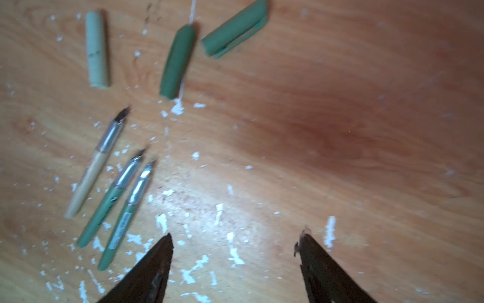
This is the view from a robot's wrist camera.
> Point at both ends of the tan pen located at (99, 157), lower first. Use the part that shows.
(67, 218) and (126, 106)
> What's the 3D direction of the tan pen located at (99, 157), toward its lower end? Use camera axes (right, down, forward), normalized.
(-0.56, 0.82, 0.13)
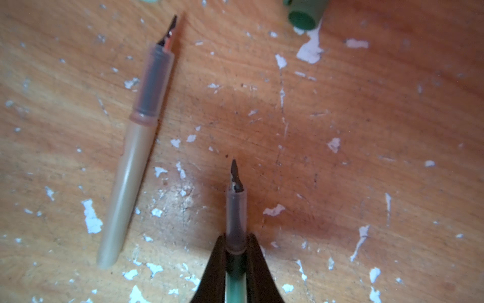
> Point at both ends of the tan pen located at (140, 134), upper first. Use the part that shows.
(173, 13) and (105, 268)
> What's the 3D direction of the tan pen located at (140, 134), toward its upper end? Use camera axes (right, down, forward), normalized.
(0.39, -0.89, -0.23)
